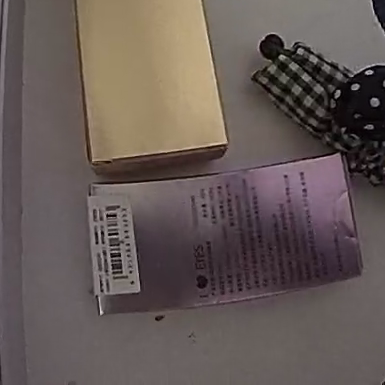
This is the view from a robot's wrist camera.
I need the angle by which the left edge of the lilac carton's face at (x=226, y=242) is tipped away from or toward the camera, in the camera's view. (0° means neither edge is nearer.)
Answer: Toward by 8 degrees
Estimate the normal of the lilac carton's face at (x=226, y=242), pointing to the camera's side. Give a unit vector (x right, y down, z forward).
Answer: [0.09, -0.04, -1.00]
